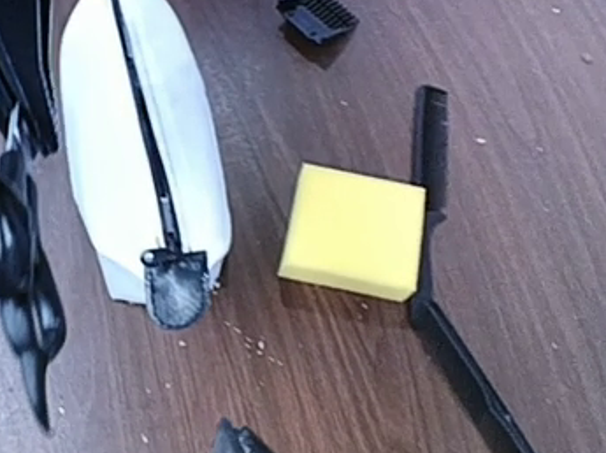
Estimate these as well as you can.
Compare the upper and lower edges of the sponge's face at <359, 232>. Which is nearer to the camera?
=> lower
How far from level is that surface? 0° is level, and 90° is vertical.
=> 1°
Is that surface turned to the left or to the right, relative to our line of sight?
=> right
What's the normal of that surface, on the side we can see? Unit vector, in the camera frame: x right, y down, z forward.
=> [0.15, -0.34, -0.93]
